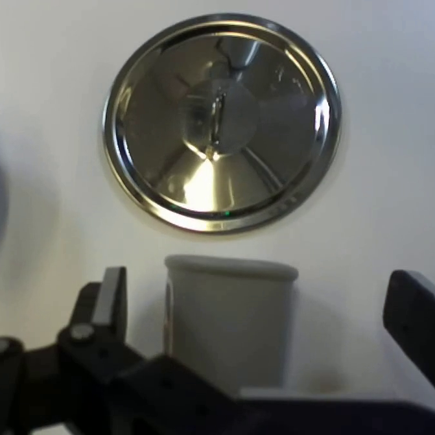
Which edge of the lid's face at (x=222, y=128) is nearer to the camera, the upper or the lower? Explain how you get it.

Normal (right, down, forward): [-0.07, -0.23, -0.97]
Result: Lower.

